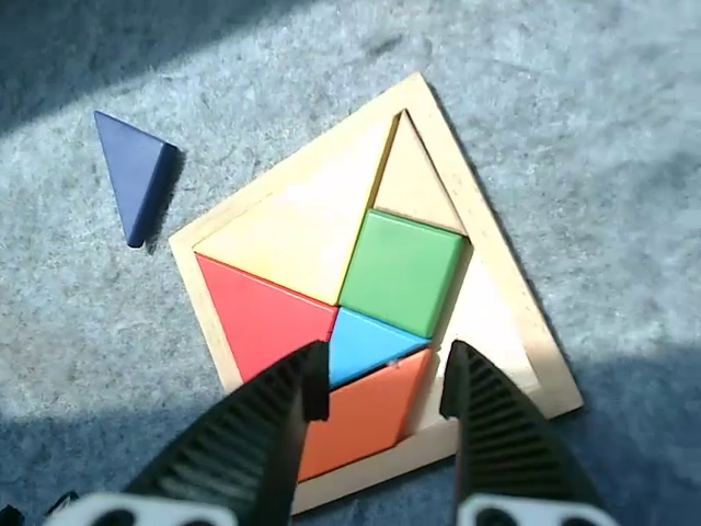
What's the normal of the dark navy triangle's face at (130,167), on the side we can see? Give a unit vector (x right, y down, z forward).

(-0.39, -0.03, -0.92)

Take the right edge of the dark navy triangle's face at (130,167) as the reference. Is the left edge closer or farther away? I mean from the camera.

farther away

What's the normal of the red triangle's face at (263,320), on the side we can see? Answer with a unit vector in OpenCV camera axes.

(-0.40, 0.00, -0.92)

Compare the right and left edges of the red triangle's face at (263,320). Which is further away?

left

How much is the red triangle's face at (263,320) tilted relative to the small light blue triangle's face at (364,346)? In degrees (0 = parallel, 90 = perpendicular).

1°

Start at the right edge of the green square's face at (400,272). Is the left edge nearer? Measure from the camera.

no

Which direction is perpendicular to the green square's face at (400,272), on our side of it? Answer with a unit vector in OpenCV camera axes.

(-0.40, -0.02, -0.92)

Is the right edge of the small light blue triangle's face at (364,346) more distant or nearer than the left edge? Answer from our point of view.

nearer

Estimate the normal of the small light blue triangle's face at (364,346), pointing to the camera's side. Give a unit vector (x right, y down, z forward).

(-0.38, -0.02, -0.92)

